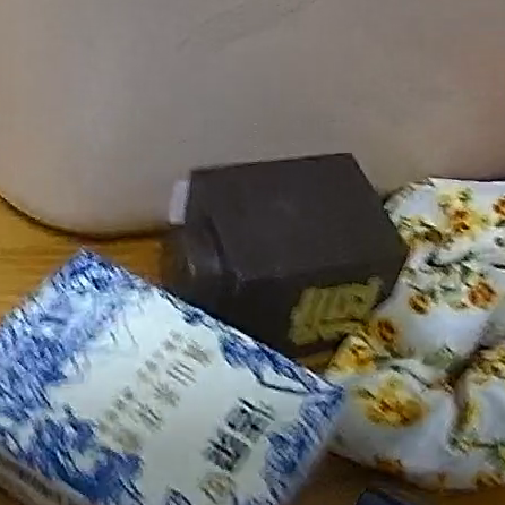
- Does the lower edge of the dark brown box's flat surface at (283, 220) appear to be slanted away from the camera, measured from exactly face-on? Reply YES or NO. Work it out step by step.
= Normal (right, down, forward): [0.19, -0.65, -0.73]
Result: NO
